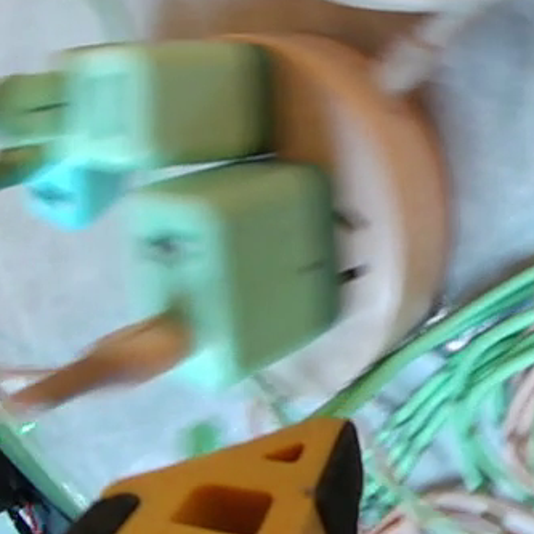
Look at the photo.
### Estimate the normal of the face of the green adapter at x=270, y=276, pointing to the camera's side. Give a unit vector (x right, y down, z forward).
(0.75, 0.09, -0.66)

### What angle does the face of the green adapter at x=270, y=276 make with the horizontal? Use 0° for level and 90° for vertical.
89°

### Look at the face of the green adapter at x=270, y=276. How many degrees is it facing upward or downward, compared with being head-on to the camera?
Down by 9°

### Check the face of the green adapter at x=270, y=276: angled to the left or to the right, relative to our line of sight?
Right

